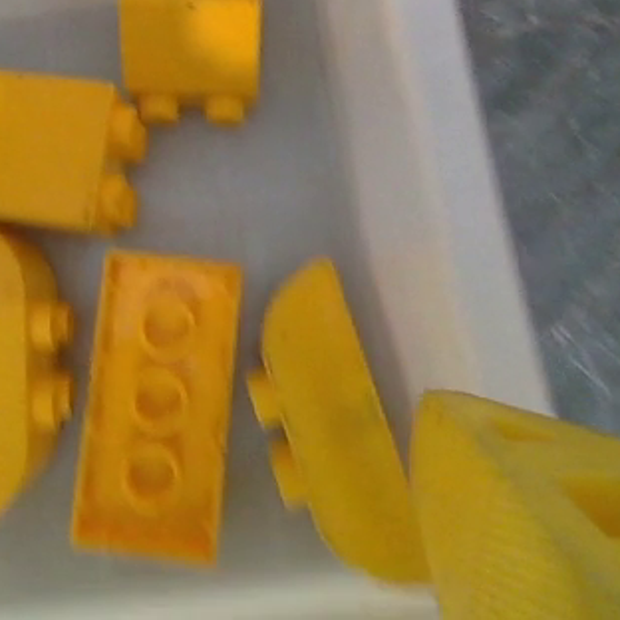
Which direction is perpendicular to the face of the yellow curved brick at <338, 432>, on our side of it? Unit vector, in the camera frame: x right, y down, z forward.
x=0.05, y=0.01, z=-1.00

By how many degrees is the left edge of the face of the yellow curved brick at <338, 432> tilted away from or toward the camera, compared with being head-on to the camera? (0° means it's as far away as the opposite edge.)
4 degrees toward the camera

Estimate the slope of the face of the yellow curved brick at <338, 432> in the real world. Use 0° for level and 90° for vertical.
2 degrees

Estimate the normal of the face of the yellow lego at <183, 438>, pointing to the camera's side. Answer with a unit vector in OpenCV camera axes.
x=0.07, y=-0.05, z=-1.00

